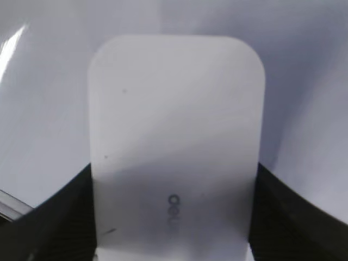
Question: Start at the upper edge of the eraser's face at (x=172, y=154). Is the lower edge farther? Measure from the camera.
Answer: yes

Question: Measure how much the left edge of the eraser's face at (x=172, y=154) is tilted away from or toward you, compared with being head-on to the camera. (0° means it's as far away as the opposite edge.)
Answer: 0 degrees

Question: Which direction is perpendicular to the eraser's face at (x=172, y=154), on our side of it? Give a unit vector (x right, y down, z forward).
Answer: [0.00, 0.19, -0.98]

